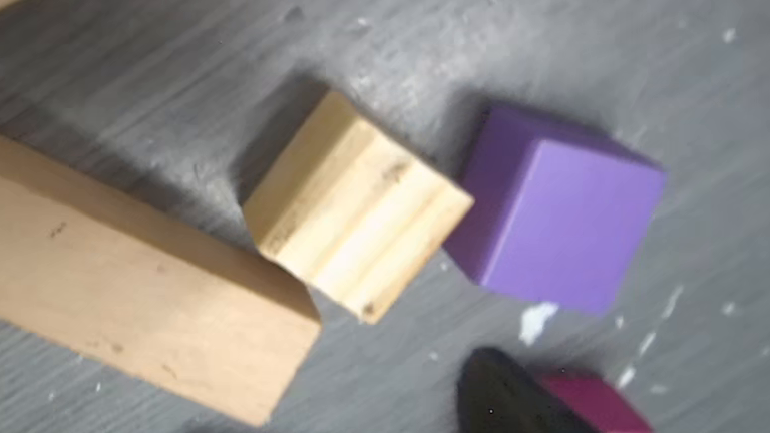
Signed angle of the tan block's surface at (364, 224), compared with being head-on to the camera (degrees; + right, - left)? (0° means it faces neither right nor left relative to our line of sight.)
26
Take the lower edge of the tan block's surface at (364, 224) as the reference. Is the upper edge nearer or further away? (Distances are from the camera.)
nearer
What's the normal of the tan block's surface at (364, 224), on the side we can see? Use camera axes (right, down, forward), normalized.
(0.40, 0.48, -0.78)
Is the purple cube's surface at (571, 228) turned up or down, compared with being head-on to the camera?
down
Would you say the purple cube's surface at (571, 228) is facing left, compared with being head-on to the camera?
nope
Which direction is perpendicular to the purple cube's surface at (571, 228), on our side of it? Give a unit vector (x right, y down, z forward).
(0.40, 0.49, -0.77)
